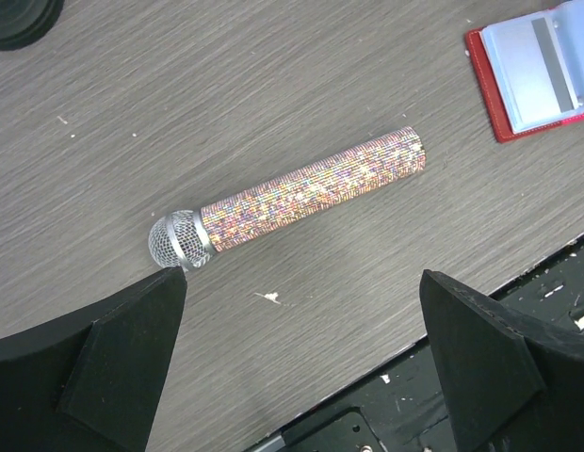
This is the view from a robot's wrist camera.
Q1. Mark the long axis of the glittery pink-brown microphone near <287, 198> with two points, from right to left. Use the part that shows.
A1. <421, 141> and <152, 256>

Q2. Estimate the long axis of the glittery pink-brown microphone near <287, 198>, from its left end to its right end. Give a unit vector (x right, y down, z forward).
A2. [0.92, -0.40, 0.00]

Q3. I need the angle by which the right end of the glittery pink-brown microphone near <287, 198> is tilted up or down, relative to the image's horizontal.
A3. 23 degrees up

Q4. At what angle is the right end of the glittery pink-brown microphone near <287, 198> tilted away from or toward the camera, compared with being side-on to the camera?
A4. 1 degree away

